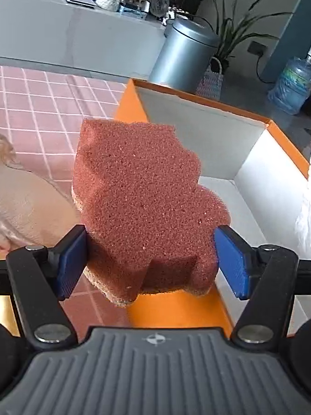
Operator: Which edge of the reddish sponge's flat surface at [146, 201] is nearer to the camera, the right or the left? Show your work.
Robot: Normal (right, down, forward): [0.22, -0.66, -0.72]
Result: The left edge
